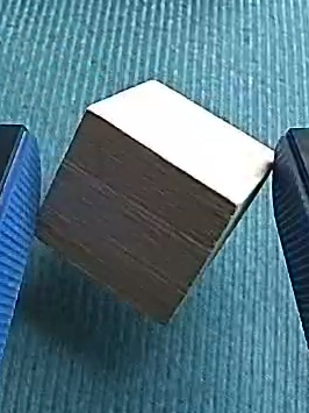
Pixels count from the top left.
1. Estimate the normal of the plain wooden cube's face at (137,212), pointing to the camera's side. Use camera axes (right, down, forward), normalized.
[-0.46, 0.47, -0.75]
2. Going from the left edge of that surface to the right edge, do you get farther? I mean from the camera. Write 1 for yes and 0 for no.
0
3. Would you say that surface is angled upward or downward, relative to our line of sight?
Downward.
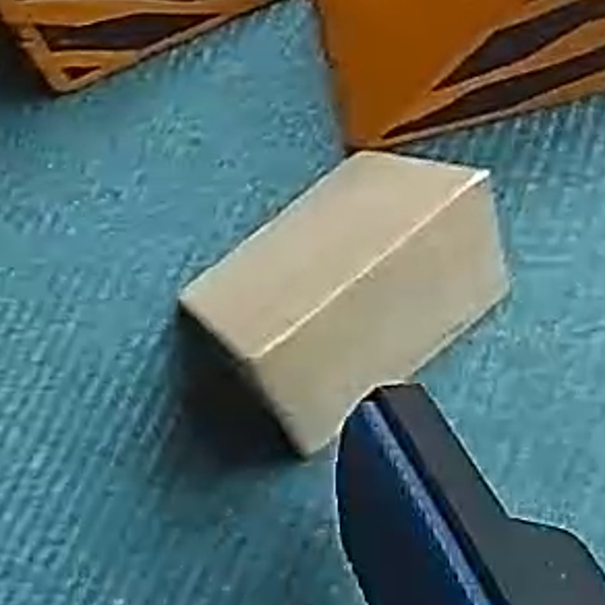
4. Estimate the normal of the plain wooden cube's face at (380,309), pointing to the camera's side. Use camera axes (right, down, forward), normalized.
[0.53, 0.52, -0.68]
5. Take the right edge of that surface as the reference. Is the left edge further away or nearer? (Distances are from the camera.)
Nearer.
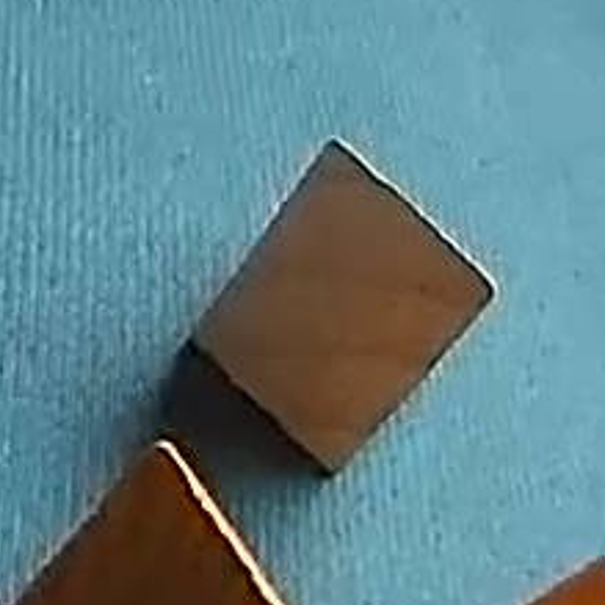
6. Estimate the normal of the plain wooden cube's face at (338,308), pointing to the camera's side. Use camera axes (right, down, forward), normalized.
[-0.43, 0.40, -0.81]
